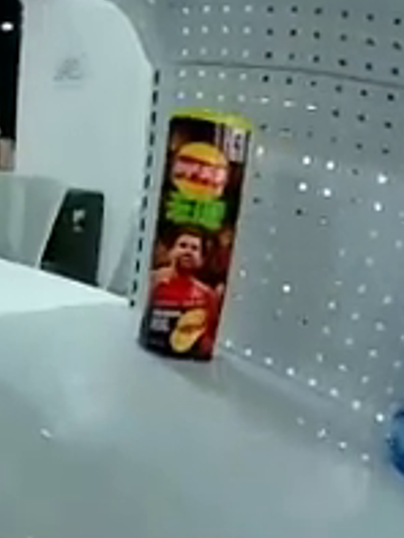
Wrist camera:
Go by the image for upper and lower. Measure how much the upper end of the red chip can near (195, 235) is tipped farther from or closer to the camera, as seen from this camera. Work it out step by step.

Ends: upper (211, 112); lower (175, 358)
Axis, lower to upper (right, down, forward): (0.18, -0.97, -0.15)
Result: 6 degrees closer

